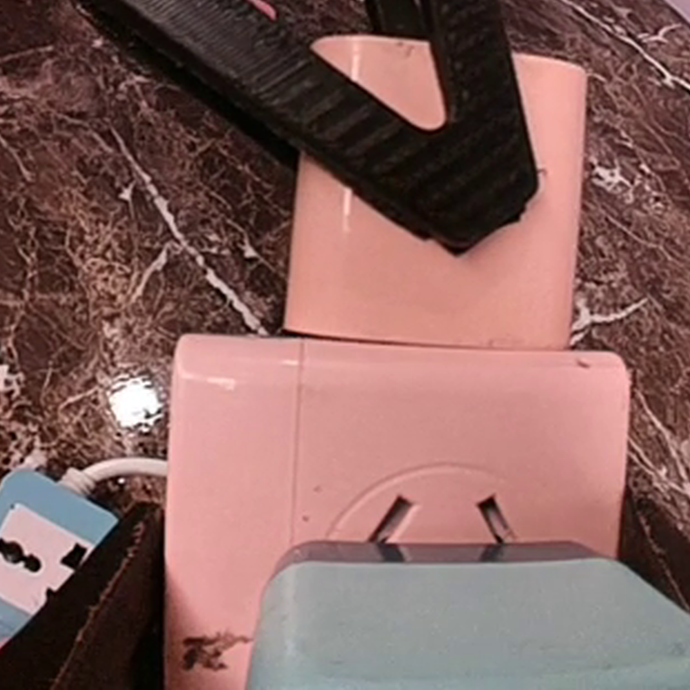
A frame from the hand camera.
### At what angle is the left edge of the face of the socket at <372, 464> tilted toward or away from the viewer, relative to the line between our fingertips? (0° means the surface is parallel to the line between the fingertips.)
9 deg toward.

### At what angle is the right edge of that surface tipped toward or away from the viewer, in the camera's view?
7 deg away.

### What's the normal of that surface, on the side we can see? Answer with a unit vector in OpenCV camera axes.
[0.09, -0.02, -1.00]

